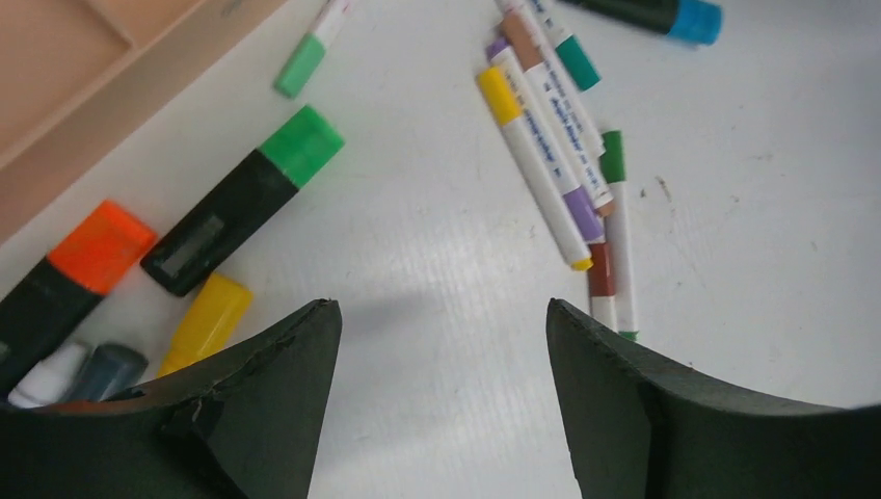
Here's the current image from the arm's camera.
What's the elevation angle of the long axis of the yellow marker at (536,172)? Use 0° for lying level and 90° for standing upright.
2 degrees
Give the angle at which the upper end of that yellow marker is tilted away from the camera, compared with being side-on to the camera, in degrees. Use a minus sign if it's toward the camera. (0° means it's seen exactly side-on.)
-3
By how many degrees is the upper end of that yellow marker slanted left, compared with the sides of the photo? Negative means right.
26
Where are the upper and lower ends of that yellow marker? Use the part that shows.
(487,70) and (583,271)
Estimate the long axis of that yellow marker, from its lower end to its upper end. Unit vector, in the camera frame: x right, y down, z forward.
(-0.46, -0.88, -0.10)
